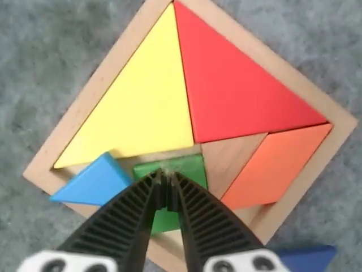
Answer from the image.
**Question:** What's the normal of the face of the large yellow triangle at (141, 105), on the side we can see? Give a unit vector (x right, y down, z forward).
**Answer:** [0.01, 0.07, -1.00]

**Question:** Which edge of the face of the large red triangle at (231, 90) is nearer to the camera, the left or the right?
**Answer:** The left edge

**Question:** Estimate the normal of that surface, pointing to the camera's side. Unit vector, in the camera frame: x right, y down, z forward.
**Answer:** [0.08, 0.07, -0.99]

